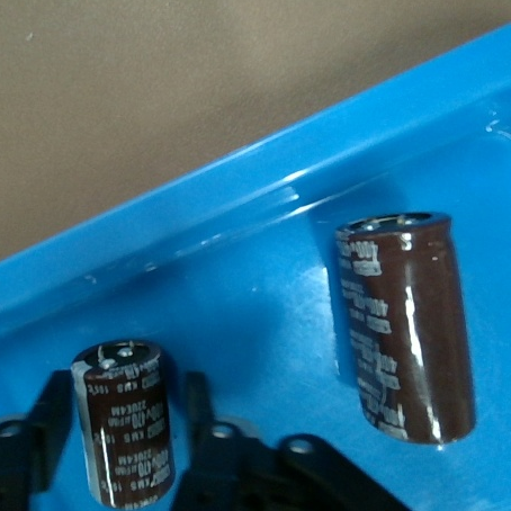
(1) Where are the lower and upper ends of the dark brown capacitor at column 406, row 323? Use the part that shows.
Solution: column 425, row 443 and column 389, row 214
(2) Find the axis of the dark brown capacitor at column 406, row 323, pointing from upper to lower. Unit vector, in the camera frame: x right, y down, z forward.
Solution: (0.19, 0.96, 0.20)
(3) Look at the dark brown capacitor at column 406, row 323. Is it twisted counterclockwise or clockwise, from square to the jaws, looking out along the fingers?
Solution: CCW
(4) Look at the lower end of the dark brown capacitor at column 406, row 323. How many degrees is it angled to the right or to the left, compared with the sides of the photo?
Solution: 9 degrees right
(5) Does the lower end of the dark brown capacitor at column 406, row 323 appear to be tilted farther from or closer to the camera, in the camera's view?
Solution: Farther
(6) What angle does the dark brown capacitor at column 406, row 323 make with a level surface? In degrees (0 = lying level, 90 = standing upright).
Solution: 1 degree
